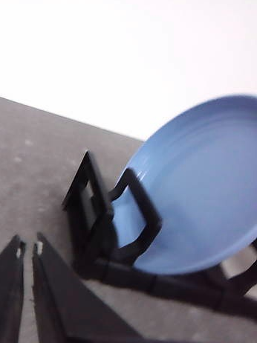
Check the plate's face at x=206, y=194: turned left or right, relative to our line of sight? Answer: left
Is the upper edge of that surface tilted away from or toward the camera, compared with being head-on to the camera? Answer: away
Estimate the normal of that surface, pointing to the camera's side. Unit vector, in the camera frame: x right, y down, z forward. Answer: (-0.69, -0.52, -0.50)
